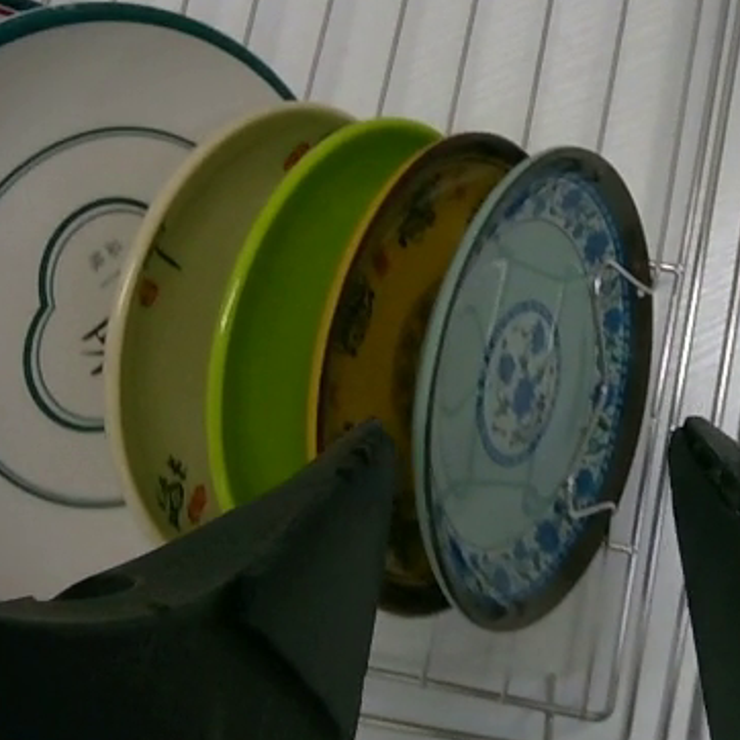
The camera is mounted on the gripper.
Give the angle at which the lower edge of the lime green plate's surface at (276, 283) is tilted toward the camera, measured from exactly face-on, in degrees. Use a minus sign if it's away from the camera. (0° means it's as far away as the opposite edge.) -7
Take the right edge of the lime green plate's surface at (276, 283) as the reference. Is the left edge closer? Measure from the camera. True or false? true
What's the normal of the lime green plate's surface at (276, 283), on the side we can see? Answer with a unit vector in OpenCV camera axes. [0.76, 0.14, -0.63]
